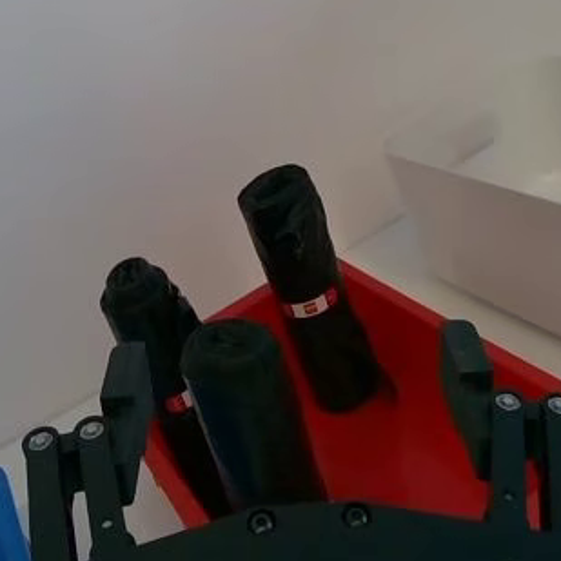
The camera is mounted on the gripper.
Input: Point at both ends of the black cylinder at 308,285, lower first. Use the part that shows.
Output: 356,406 and 263,173
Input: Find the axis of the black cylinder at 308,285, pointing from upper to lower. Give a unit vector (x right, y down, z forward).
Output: (0.32, 0.76, 0.56)
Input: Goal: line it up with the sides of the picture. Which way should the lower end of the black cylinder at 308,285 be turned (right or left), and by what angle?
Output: turn it 22 degrees left
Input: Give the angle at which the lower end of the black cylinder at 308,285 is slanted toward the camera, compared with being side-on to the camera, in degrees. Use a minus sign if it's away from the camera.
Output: -36
